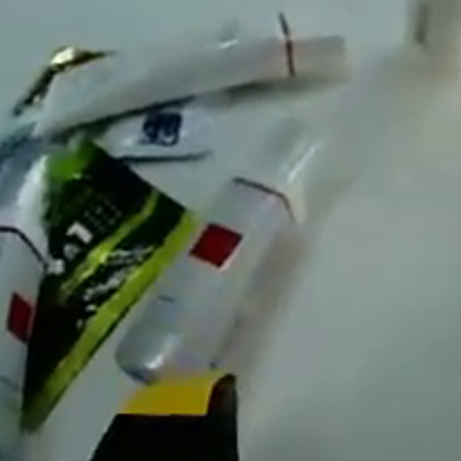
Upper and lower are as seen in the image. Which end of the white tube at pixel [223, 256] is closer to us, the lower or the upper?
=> the lower end
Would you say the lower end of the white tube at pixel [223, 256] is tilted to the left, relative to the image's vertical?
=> yes
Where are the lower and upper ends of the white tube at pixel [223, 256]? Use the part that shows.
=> [143, 385] and [314, 132]
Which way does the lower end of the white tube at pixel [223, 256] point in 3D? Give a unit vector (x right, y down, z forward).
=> (-0.54, 0.72, -0.44)
